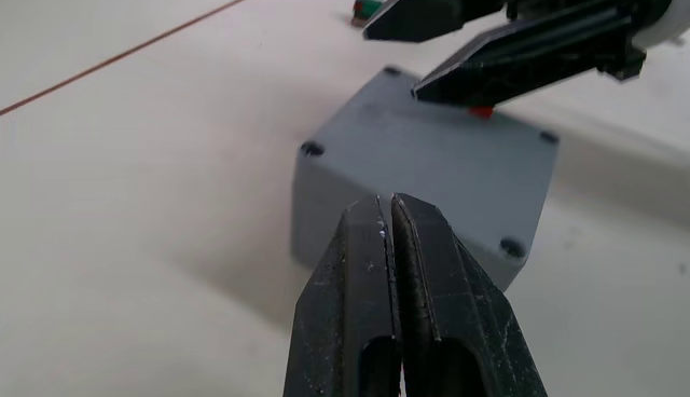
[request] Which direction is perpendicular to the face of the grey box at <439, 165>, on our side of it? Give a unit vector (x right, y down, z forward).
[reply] (0.13, -0.61, -0.78)
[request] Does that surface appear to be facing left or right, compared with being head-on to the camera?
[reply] right
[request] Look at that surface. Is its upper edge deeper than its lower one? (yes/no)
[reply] yes
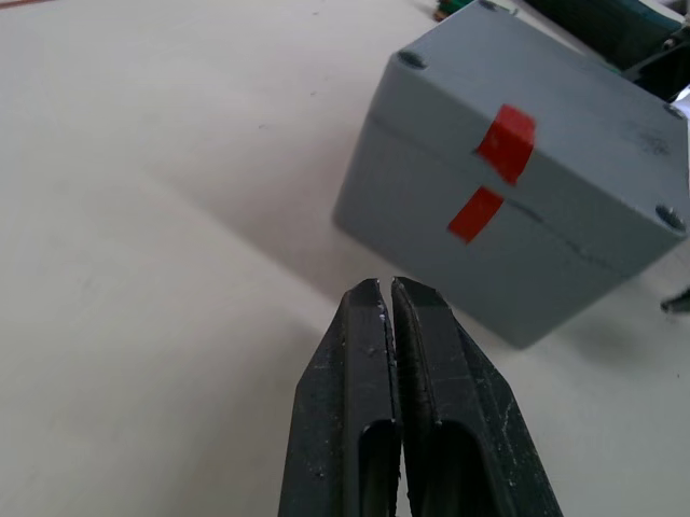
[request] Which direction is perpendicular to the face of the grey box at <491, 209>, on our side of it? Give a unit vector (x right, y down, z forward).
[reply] (-0.45, 0.59, -0.67)
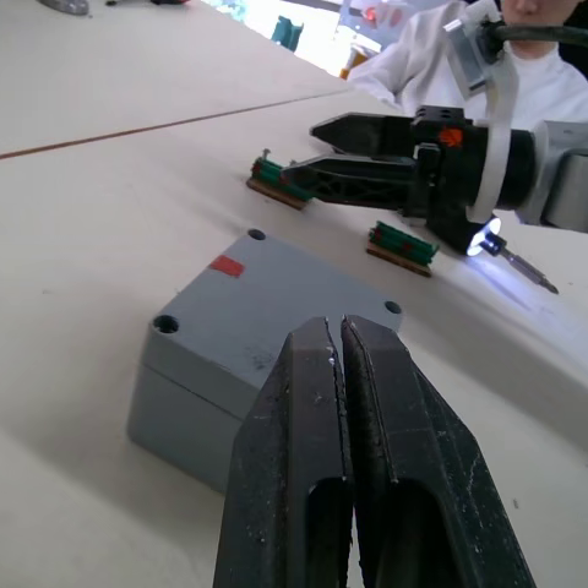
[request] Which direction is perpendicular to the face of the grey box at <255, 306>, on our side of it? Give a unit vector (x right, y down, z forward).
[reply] (0.36, -0.74, -0.57)
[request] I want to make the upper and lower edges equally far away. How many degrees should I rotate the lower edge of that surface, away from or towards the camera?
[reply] turn it 49 degrees away from the camera
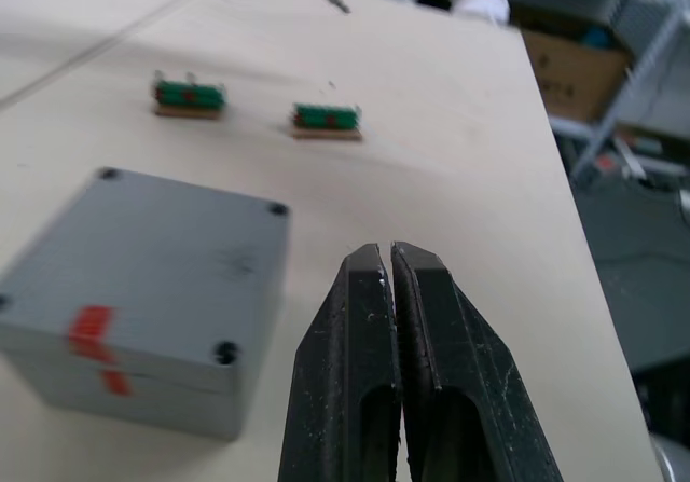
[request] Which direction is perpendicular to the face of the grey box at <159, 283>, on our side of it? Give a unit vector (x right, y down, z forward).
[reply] (0.17, -0.70, -0.69)
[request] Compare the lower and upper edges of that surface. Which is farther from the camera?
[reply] the upper edge
